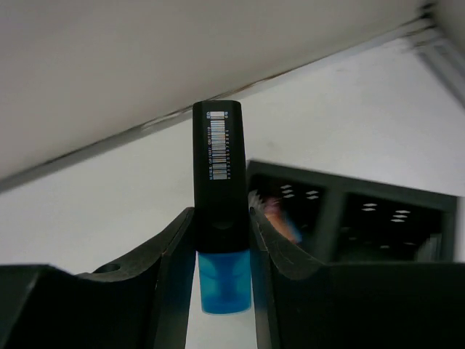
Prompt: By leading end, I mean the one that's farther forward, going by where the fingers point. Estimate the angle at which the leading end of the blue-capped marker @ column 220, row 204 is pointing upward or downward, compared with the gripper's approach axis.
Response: up by 41°

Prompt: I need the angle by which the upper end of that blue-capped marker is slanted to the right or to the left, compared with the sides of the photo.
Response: left by 4°

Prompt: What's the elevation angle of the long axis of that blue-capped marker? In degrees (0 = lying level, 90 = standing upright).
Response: 29°

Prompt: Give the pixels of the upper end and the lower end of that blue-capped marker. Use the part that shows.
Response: column 214, row 101 and column 228, row 313

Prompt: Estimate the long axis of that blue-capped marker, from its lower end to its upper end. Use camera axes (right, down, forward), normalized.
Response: x=-0.06, y=-1.00, z=-0.01

